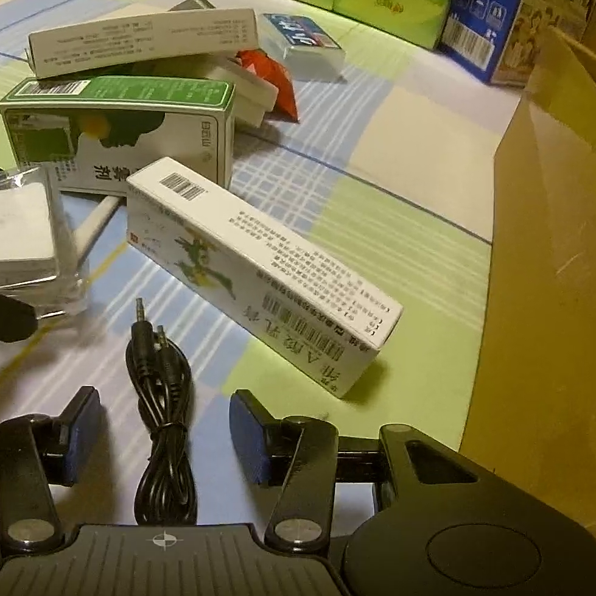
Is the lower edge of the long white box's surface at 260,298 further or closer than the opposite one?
further
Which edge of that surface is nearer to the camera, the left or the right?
right
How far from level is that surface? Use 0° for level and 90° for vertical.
85 deg
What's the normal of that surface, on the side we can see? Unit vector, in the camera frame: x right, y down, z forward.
[-0.51, 0.54, -0.67]
